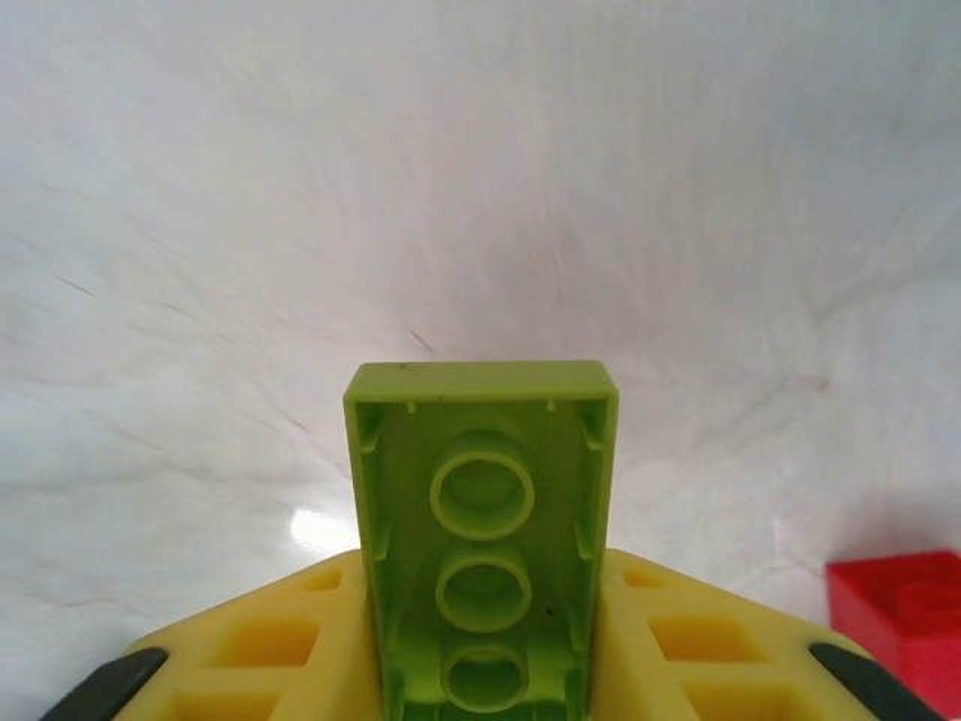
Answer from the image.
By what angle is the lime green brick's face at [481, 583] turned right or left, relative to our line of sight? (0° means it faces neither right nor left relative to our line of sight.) Left by 1°.
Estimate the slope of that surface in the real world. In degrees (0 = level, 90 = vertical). 6°.
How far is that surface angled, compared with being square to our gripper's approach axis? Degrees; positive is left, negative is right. 1
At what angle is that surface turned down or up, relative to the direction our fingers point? Up by 11°.
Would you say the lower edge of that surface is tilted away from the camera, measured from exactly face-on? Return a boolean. True
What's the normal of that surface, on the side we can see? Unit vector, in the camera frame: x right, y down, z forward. (-0.02, 0.26, -0.97)
